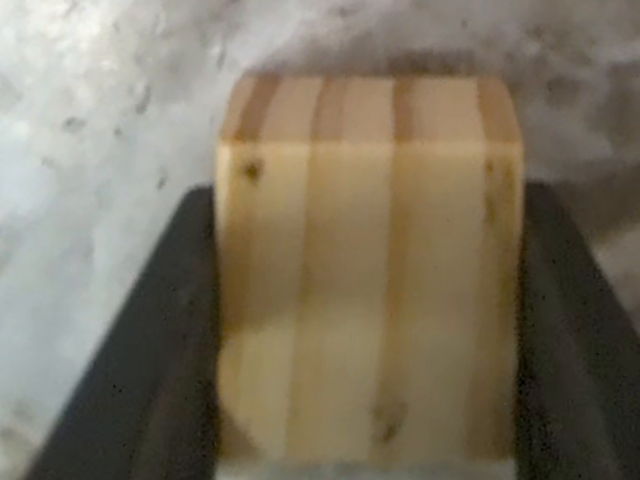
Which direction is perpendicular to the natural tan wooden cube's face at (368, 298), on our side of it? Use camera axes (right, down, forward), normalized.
x=-0.06, y=0.50, z=-0.86
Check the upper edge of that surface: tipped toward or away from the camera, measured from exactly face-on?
Toward the camera.
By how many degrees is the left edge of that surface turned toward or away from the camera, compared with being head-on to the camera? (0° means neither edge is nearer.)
Away from the camera by 1°.
